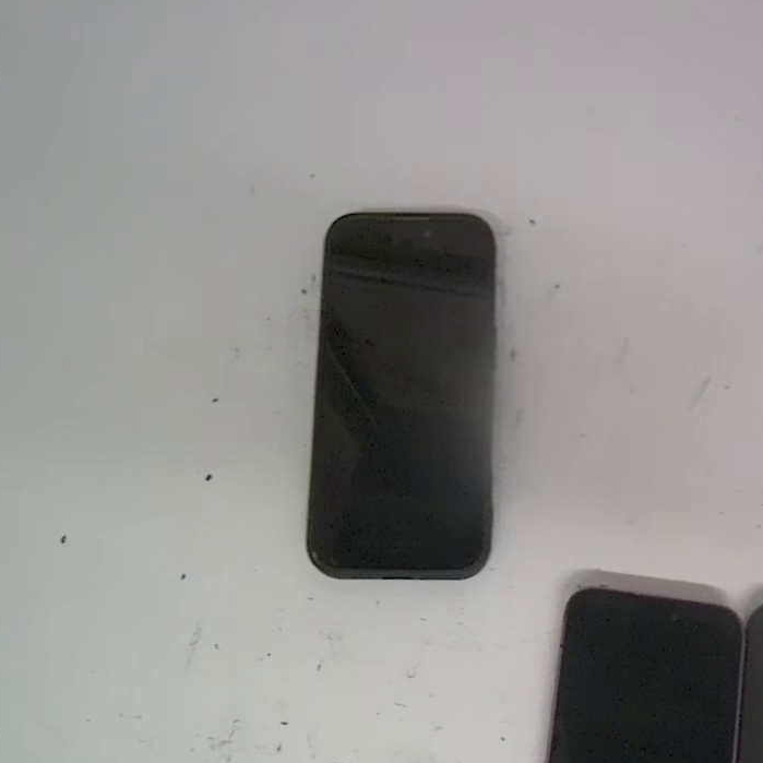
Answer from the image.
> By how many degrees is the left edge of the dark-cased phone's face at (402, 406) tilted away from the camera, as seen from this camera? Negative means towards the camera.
8
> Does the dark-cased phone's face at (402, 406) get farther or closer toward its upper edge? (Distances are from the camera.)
farther
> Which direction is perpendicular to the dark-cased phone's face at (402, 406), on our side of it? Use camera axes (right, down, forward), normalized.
x=-0.15, y=-0.43, z=-0.89
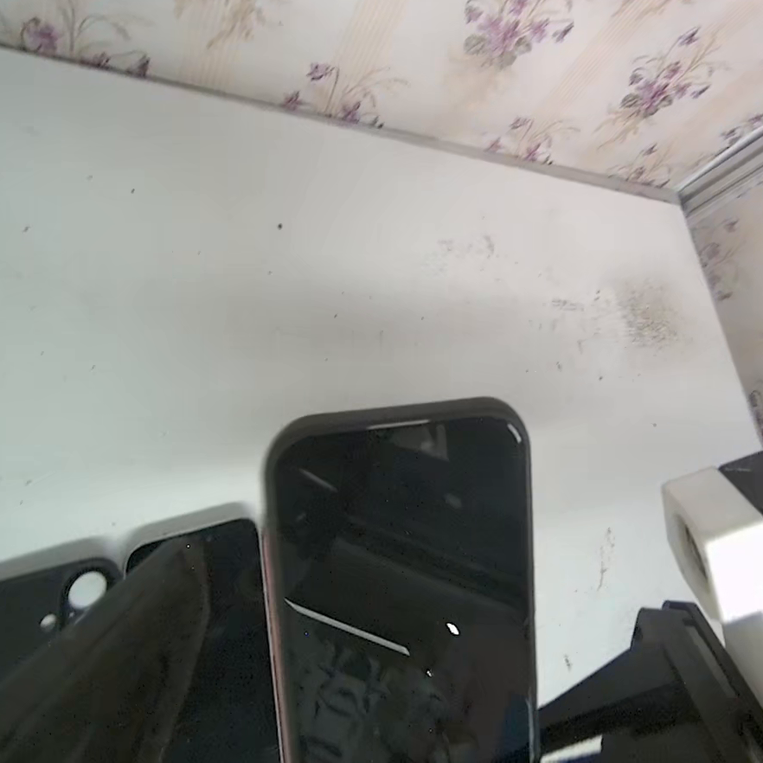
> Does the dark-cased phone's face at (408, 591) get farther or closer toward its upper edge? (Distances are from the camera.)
closer
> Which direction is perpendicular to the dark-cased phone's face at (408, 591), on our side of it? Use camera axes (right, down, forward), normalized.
x=0.05, y=0.36, z=-0.93
